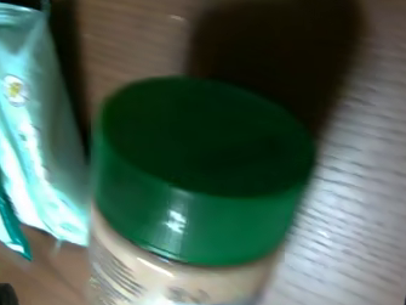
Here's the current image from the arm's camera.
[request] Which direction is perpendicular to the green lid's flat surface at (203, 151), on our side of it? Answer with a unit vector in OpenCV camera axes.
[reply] (0.15, -0.72, -0.68)
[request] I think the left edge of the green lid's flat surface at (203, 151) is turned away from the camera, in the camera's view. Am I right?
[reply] No.
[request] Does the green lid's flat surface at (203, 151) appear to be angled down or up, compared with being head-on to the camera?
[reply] Up.
